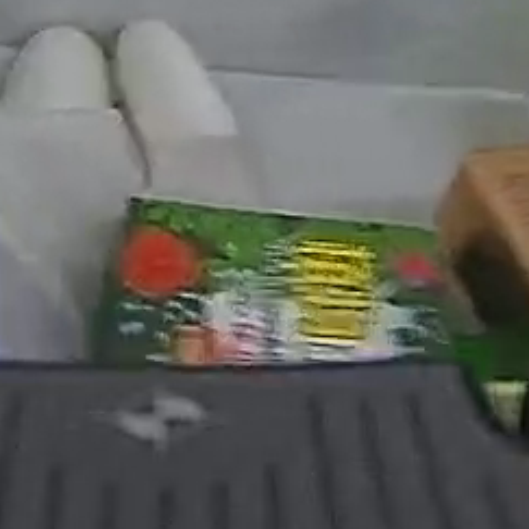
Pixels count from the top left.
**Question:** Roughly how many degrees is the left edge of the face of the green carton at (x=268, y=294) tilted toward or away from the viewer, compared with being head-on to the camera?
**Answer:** toward the viewer by 15°

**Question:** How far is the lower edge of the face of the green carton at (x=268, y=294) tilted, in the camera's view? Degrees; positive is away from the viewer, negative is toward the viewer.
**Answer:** -40

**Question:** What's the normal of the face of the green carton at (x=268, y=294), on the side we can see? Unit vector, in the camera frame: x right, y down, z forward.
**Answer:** (0.19, -0.65, -0.74)

